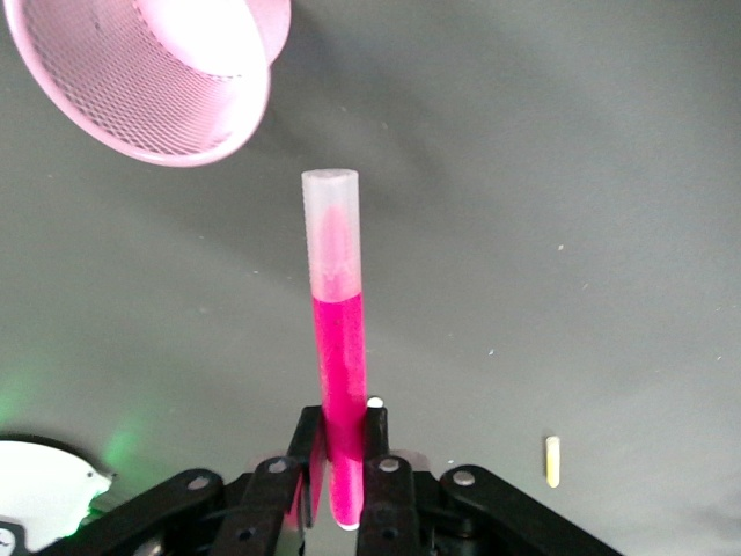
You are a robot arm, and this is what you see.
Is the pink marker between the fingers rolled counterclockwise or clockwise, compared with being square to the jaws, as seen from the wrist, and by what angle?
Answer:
1° counterclockwise
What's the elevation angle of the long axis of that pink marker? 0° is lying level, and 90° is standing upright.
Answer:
24°
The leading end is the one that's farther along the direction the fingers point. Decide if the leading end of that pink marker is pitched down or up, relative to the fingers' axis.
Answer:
down
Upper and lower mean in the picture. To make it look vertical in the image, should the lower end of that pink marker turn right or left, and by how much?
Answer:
turn it 4° left
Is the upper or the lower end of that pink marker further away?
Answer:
the lower end
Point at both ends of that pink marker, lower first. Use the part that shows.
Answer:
(351, 529) and (328, 169)
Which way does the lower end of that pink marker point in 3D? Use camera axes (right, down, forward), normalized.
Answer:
x=0.03, y=0.94, z=0.33
